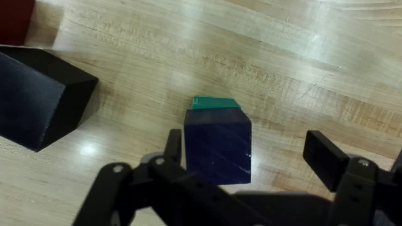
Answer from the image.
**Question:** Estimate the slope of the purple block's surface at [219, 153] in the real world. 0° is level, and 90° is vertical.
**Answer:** 5 deg.

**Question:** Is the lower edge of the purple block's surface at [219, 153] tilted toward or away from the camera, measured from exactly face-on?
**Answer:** Away.

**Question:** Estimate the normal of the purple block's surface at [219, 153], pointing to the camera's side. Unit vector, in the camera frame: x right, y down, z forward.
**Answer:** x=0.04, y=0.13, z=-0.99

